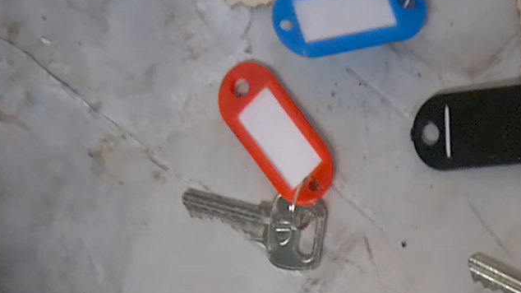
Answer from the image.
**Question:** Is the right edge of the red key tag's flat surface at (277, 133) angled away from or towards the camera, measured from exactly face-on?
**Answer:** towards

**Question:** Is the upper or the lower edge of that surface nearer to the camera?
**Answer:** lower

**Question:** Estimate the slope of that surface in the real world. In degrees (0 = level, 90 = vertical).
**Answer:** 3°

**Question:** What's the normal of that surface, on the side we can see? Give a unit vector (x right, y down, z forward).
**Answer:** (-0.39, -0.29, -0.87)

